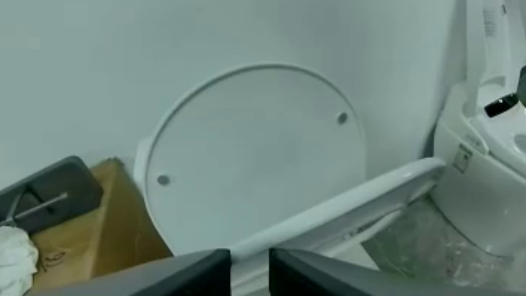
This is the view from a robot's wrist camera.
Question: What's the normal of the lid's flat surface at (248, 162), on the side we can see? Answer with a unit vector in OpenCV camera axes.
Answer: x=0.31, y=0.40, z=-0.86

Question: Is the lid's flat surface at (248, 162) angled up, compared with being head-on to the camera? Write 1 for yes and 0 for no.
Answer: 0

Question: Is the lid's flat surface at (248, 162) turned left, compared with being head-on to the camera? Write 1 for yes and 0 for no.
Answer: 0

